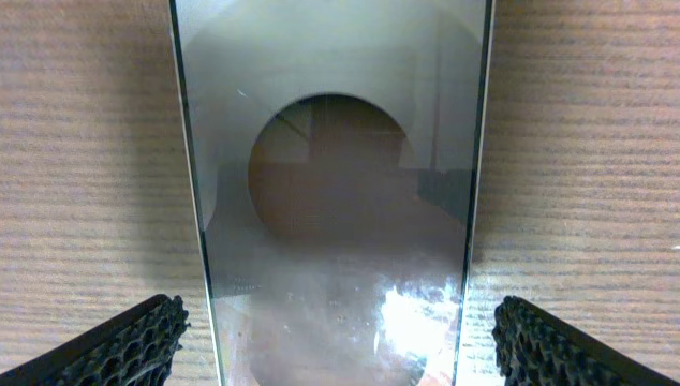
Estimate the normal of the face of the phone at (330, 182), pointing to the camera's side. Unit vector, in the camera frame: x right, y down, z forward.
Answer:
(-0.01, 0.27, -0.96)
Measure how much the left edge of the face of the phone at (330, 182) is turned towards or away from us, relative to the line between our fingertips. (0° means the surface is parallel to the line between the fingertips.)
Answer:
0°.
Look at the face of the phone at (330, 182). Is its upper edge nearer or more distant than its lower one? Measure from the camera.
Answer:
Nearer.
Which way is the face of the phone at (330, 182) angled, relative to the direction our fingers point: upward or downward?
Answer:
Up.
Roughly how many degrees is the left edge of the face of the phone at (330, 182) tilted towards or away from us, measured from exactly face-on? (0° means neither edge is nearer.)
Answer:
Away by 2°.
